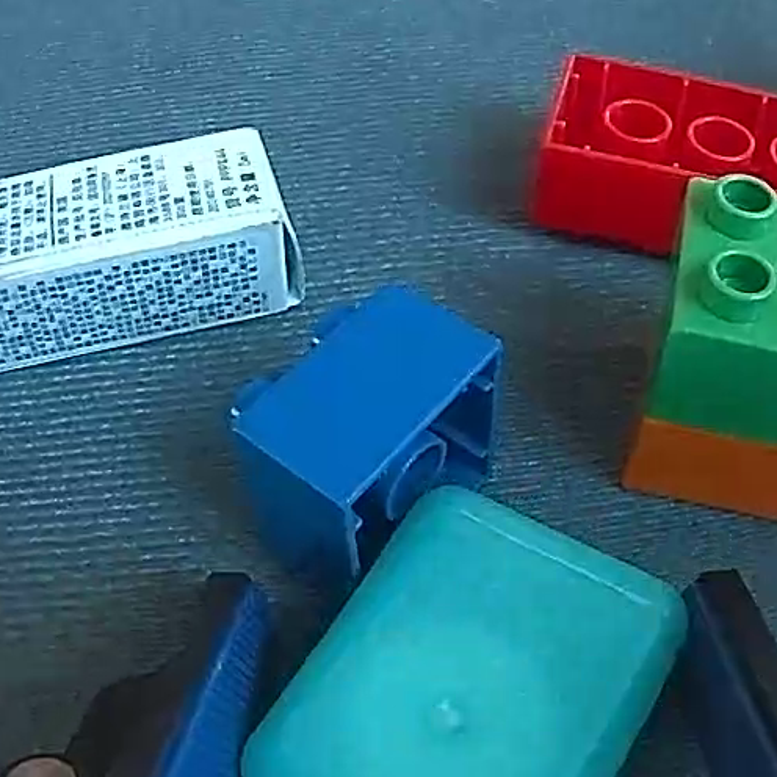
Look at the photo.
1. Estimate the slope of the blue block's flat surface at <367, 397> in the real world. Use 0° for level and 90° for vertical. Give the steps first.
Normal (right, down, forward): [-0.05, -0.56, -0.82]
Up: [-0.03, -0.62, -0.79]
Result: 4 deg.
